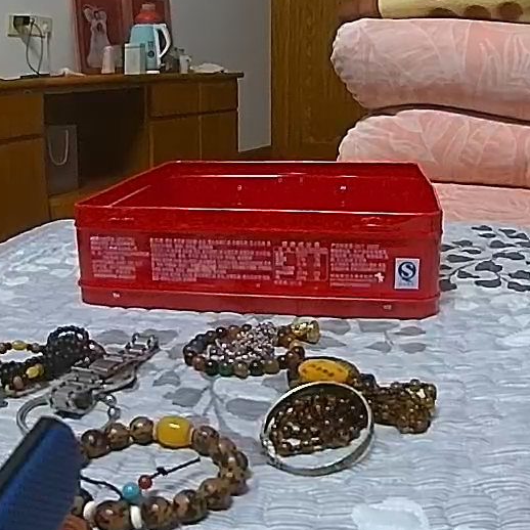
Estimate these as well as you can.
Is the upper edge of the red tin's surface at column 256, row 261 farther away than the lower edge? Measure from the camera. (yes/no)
No

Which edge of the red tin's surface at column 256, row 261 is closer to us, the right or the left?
Right

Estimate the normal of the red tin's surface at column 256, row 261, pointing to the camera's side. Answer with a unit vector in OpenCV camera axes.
(-0.16, 0.28, -0.95)

